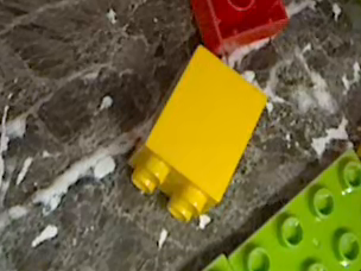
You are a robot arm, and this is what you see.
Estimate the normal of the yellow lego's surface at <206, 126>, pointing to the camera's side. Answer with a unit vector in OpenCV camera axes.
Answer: x=0.24, y=-0.20, z=-0.95
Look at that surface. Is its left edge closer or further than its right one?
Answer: Closer
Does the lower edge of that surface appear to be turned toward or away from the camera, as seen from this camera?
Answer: Toward the camera
